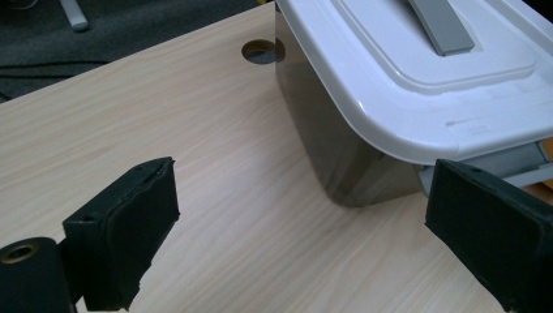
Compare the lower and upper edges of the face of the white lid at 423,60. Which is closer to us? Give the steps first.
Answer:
Normal (right, down, forward): (0.08, -0.50, -0.86)
Result: lower
